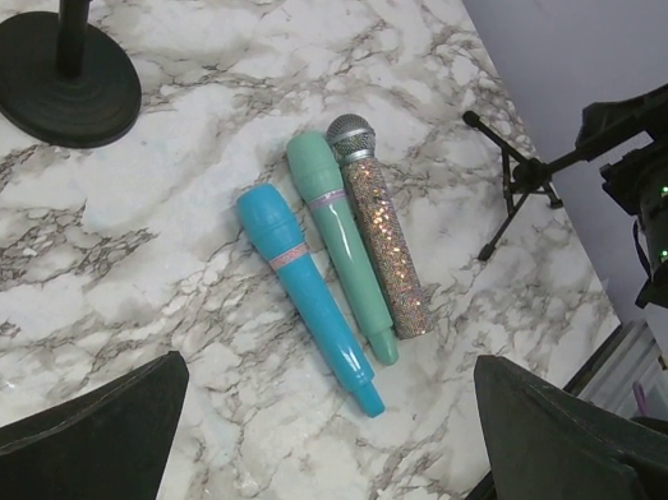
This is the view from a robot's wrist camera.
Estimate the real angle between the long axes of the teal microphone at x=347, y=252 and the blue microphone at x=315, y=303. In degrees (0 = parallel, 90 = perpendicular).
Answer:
9°
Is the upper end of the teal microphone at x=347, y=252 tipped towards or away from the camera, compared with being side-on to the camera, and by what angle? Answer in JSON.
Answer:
{"direction": "none", "degrees": 0}
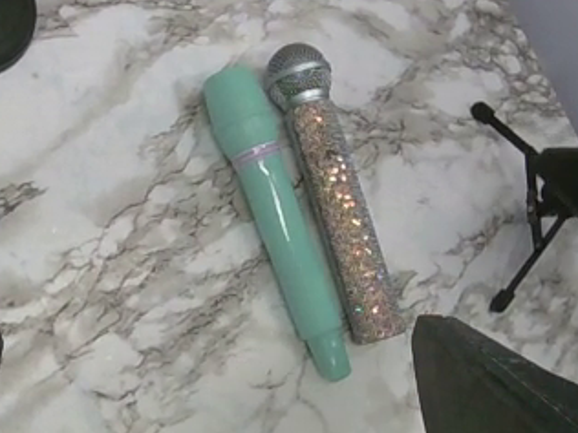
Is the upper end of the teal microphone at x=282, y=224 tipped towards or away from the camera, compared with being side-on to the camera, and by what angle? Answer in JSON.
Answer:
{"direction": "away", "degrees": 2}
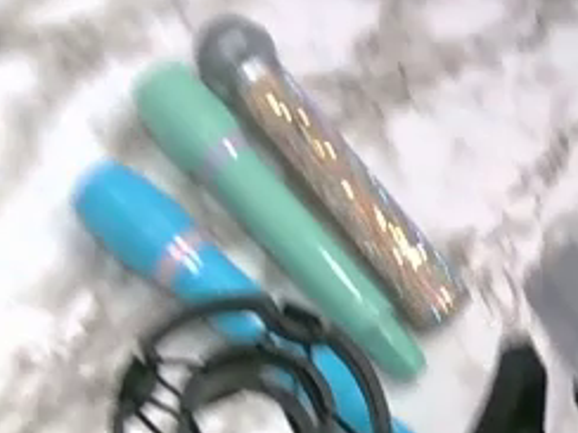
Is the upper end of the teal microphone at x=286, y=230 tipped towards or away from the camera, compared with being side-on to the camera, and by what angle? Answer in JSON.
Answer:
{"direction": "away", "degrees": 14}
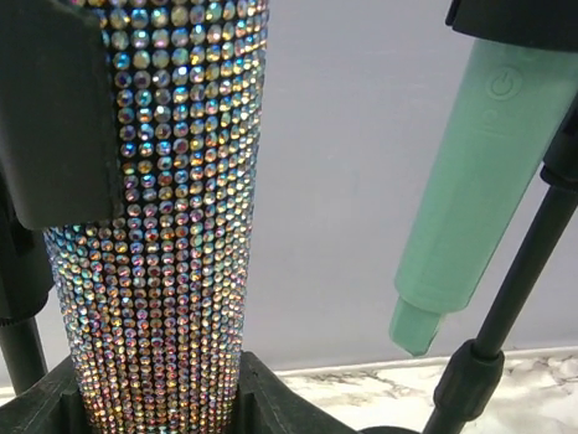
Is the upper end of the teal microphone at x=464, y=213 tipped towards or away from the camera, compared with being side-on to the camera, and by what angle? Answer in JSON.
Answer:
{"direction": "towards", "degrees": 28}
